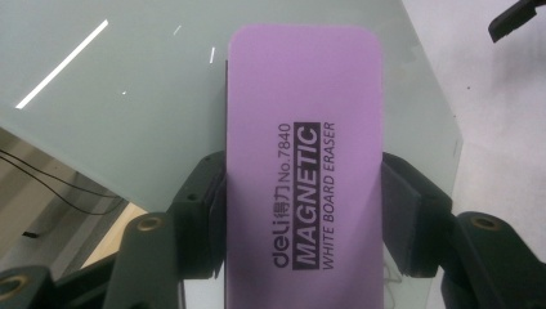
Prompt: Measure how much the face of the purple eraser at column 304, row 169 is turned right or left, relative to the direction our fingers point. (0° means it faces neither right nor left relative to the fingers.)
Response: Right by 4°.

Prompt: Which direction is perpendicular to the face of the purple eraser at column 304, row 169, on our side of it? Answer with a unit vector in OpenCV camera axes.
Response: (0.07, -0.04, -1.00)

